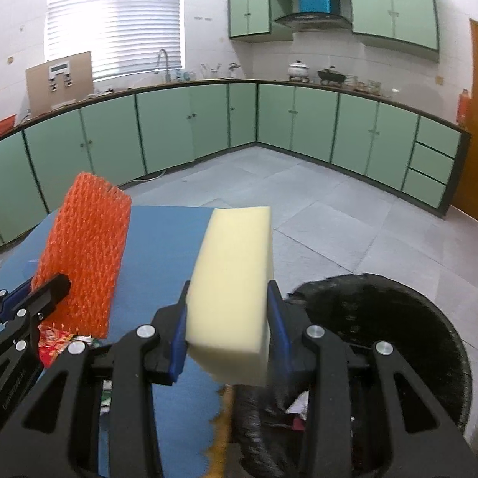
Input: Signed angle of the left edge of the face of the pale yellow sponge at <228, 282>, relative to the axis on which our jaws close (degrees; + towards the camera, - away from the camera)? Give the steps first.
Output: Normal (right, down, forward): (-0.12, -0.71, -0.70)
Line between the fingertips: (1.00, 0.00, 0.03)
Result: -8
